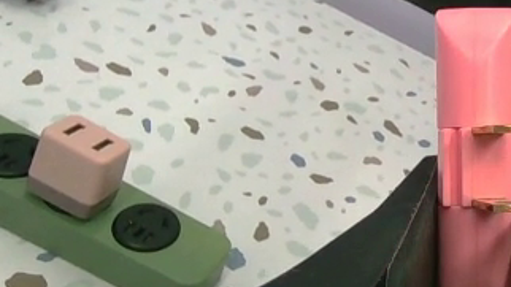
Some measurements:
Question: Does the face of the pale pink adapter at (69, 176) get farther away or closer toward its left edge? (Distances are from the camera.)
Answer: Farther away.

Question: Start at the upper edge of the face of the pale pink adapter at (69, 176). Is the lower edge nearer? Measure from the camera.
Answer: No.

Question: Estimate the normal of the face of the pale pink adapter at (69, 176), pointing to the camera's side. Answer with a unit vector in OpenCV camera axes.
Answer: (-0.45, 0.43, -0.78)

